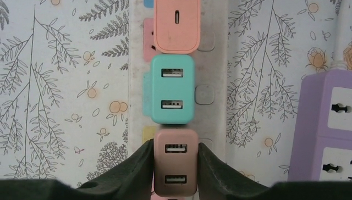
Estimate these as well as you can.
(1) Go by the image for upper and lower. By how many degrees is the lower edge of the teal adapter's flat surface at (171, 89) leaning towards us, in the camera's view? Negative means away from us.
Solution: 6
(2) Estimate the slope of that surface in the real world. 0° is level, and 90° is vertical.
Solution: 0°
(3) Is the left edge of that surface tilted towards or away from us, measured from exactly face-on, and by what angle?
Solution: 1° towards us
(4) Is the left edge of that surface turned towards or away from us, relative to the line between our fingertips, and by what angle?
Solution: 2° towards us
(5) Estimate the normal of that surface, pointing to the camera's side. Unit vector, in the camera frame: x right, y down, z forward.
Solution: (0.03, -0.06, -1.00)
